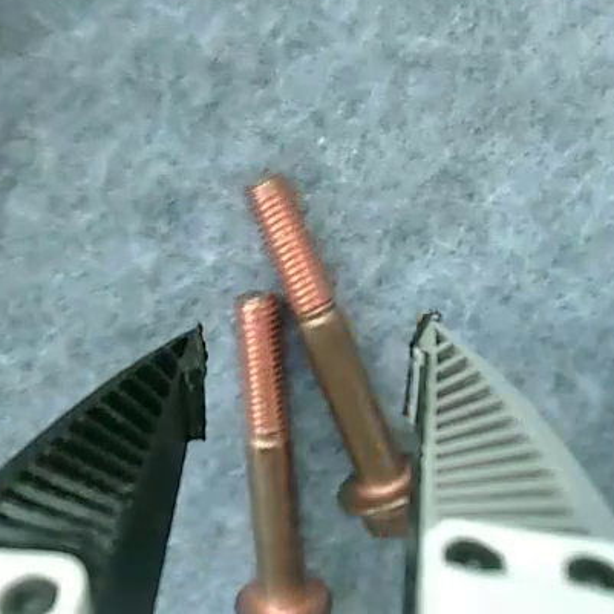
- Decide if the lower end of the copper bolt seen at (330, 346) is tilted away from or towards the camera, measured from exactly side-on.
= away from the camera
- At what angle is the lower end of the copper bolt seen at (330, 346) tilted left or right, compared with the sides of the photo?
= 21 degrees right
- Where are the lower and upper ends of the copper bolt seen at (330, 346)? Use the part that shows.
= (401, 534) and (266, 178)
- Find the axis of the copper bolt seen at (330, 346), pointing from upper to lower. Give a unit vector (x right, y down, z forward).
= x=0.35, y=0.92, z=0.17
